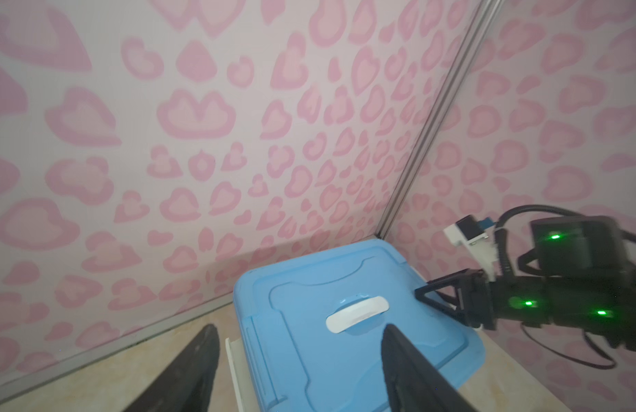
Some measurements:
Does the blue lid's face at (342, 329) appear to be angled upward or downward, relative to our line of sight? up
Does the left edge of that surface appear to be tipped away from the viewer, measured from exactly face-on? nope
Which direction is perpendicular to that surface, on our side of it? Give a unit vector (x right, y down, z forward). [0.24, -0.81, -0.54]
